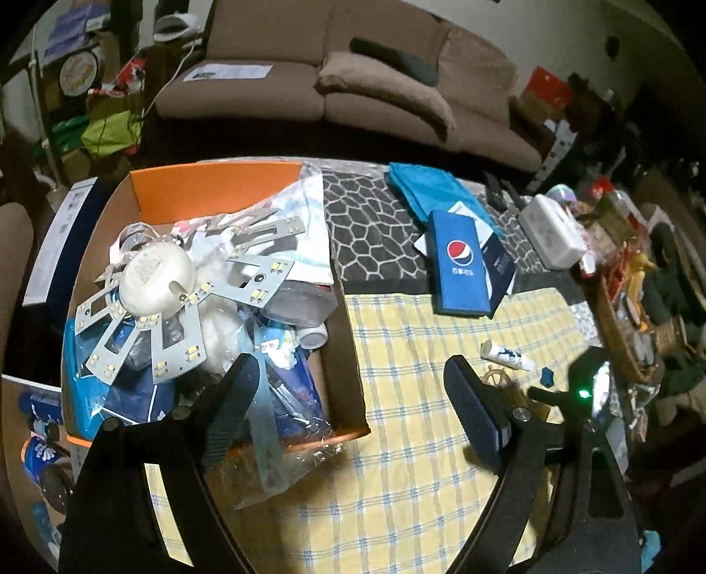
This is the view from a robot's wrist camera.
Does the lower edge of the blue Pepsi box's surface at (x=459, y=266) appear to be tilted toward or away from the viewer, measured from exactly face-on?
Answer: toward
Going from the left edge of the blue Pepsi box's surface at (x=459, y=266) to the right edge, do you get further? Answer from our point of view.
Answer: yes
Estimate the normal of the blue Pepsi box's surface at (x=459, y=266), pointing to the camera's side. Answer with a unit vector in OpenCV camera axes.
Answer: x=0.13, y=-0.39, z=-0.91
